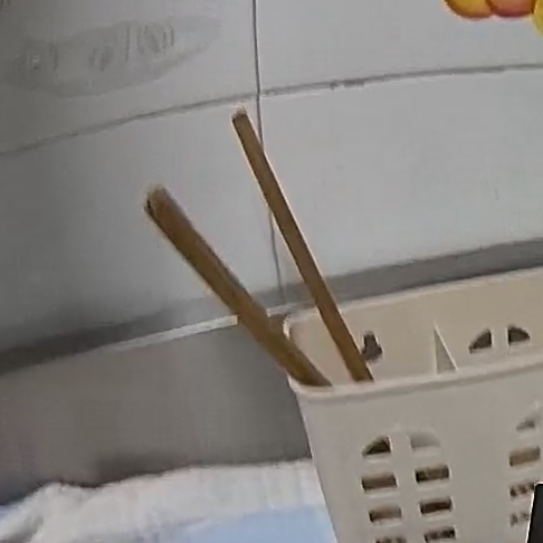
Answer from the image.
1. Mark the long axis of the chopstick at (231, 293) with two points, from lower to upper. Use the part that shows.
(320, 390) and (148, 192)
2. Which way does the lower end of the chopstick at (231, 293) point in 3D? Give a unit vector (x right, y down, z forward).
x=0.52, y=0.63, z=0.57
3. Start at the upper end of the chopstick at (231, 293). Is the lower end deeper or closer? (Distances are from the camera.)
Deeper.
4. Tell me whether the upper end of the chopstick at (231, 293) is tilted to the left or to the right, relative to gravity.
Left.
